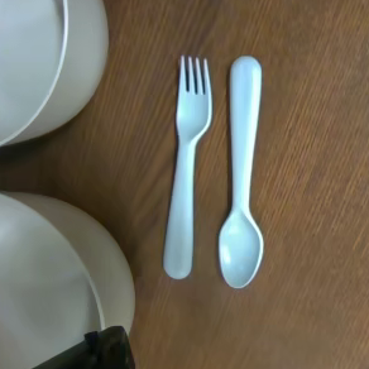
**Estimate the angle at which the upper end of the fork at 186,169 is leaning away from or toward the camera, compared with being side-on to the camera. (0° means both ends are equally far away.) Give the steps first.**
Ends: upper 198,58; lower 174,278
Axis, lower to upper (right, down, forward): [0.10, -0.98, -0.17]
Result: 8° toward

